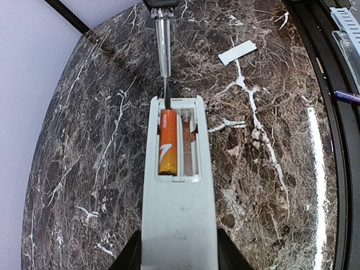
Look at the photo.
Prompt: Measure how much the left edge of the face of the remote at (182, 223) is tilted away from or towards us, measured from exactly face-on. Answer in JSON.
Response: {"direction": "none", "degrees": 0}

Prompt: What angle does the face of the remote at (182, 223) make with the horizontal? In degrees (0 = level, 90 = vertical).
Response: 27°

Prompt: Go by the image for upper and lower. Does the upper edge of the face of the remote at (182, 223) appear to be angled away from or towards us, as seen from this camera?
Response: away

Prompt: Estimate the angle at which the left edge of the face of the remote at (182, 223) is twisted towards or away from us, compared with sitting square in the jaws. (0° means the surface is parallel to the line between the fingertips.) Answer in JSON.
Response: {"direction": "away", "degrees": 1}

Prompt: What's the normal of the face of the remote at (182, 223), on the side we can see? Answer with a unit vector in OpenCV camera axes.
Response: (-0.02, -0.59, -0.80)

